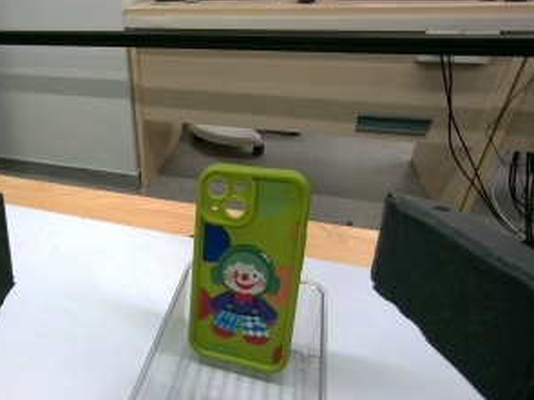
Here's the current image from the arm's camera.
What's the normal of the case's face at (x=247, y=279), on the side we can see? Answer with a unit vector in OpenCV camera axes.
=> [-0.08, 0.25, -0.96]
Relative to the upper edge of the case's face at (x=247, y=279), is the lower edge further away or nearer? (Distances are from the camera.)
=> Further away.
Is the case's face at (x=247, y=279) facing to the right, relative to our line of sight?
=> No.
